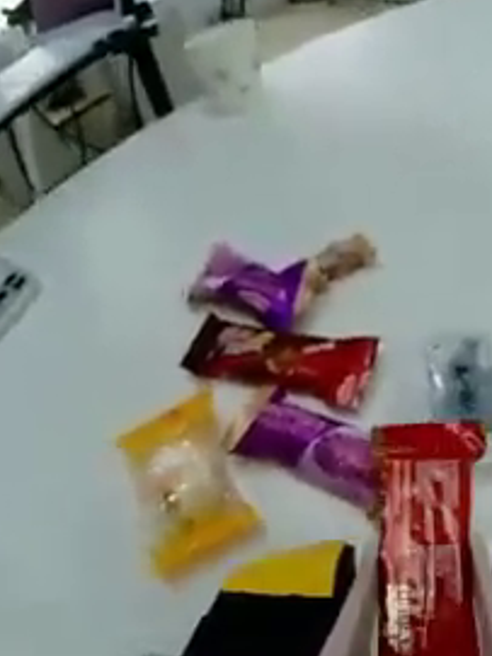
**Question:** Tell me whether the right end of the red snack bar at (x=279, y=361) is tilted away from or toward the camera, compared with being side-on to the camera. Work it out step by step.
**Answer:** Ends: right (x=373, y=380); left (x=185, y=340)
Axis, left to right (right, down, forward): (0.82, 0.16, -0.54)
Result: Toward the camera

